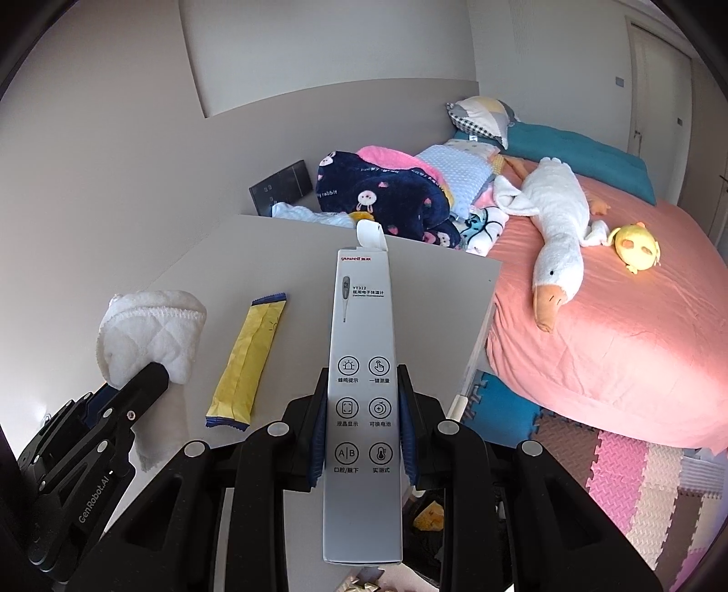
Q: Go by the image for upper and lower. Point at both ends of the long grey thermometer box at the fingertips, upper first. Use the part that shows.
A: (x=362, y=247) and (x=363, y=565)
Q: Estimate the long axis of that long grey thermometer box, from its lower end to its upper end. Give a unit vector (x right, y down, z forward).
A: x=0.00, y=-0.83, z=0.56
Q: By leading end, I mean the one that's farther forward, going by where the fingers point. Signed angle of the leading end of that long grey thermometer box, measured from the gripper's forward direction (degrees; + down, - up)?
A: -43
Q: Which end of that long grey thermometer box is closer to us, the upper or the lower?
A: The lower end.
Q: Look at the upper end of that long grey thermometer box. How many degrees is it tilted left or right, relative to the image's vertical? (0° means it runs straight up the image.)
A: 0 deg.
